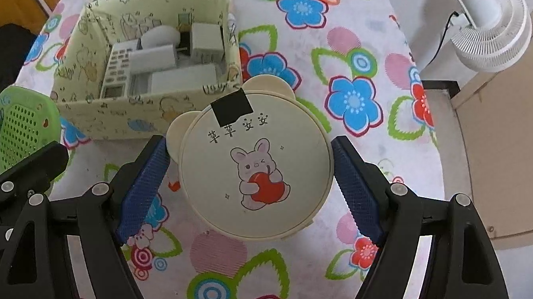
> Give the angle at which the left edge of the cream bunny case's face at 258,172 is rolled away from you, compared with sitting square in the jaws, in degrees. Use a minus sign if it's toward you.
1
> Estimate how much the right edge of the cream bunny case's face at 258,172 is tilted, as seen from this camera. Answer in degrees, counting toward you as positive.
-1
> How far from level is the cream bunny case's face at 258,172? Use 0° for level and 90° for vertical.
9°
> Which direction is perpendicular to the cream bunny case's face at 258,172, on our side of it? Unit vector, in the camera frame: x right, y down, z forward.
[0.05, -0.10, -0.99]
